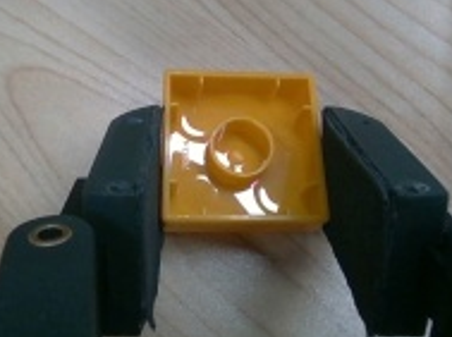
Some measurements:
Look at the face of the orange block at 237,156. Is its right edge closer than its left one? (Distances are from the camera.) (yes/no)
no
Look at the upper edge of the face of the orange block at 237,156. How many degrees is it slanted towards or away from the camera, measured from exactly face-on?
away from the camera by 22 degrees
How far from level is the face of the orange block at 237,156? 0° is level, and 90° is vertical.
3 degrees
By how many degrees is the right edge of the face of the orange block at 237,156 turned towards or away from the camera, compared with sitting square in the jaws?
away from the camera by 6 degrees
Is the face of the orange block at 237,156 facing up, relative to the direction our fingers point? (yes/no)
yes
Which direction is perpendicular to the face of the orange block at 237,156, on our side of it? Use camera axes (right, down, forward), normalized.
[0.16, -0.34, -0.93]
